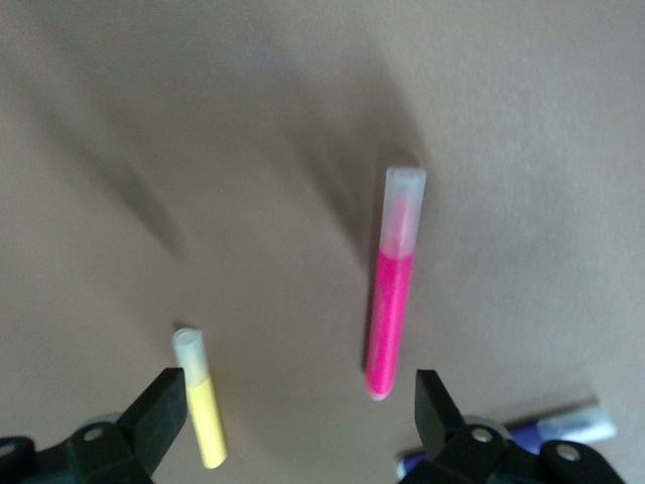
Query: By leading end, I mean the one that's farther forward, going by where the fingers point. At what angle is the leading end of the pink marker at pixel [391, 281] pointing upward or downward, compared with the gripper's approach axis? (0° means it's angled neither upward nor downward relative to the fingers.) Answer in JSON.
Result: {"direction": "down", "degrees": 62}
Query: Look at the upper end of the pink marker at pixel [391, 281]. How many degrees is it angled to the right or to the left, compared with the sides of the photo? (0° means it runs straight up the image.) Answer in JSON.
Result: {"direction": "right", "degrees": 6}
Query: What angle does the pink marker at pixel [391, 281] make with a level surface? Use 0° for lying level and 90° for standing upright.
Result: 0°
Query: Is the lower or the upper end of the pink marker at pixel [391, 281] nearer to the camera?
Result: the upper end
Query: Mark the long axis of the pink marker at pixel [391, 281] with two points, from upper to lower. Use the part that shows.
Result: [404, 166] and [378, 400]
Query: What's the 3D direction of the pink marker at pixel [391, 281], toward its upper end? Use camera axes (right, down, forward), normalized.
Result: x=-0.01, y=-0.84, z=-0.54
